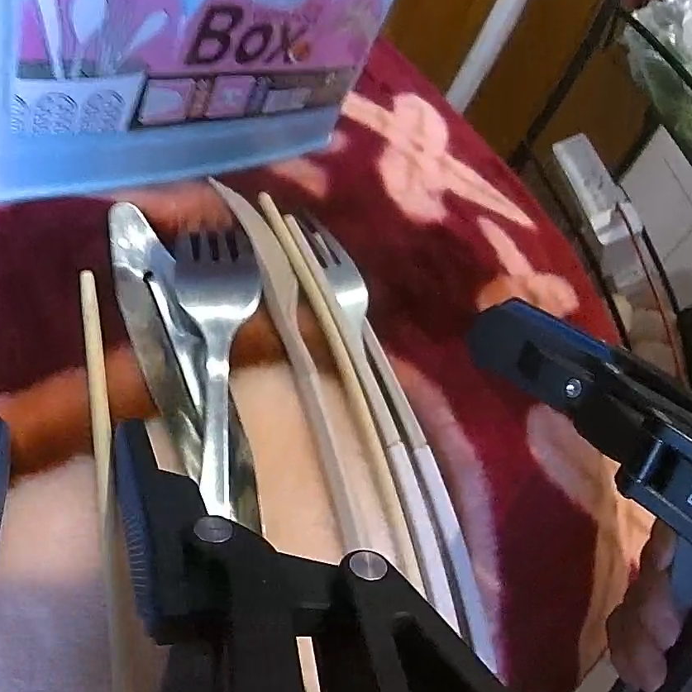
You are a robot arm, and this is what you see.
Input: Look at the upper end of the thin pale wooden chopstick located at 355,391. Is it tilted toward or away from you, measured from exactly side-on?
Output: away from me
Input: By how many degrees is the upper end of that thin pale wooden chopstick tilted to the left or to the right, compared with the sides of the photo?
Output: to the left by 20 degrees
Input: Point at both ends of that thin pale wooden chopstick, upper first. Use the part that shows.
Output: 267,190 and 413,598
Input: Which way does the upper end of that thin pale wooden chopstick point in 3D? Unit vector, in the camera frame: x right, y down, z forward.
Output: [-0.38, -0.89, 0.26]
